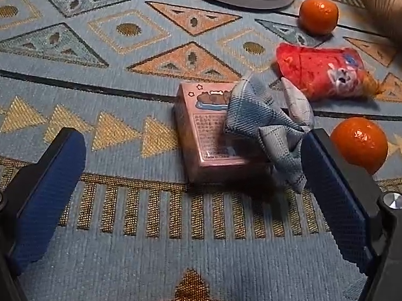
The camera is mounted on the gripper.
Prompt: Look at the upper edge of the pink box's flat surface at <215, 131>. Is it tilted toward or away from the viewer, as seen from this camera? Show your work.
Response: Normal (right, down, forward): (0.24, -0.54, -0.81)
Result: away

